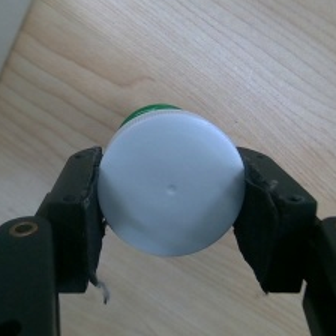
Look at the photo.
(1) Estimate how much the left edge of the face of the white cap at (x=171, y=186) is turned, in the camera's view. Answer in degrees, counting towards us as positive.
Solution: 4
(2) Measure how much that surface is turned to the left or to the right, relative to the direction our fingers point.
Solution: to the left by 2°
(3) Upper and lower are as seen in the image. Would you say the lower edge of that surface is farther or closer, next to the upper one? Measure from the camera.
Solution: farther
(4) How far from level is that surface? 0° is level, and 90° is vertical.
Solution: 5°
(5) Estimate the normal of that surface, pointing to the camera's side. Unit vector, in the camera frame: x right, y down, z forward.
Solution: x=0.06, y=0.15, z=-0.99
